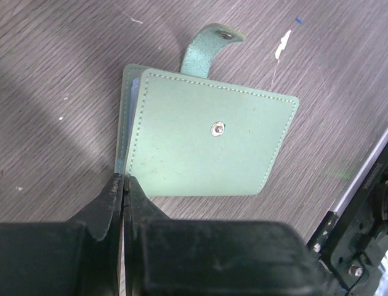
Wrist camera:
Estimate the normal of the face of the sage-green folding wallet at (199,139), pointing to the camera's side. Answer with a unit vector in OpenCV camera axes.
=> (0.46, 0.35, -0.82)
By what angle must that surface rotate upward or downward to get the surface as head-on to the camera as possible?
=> Turn it 21° upward
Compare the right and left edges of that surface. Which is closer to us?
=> The left edge
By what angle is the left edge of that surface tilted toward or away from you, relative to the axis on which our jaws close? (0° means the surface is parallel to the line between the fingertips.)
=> 14° toward me
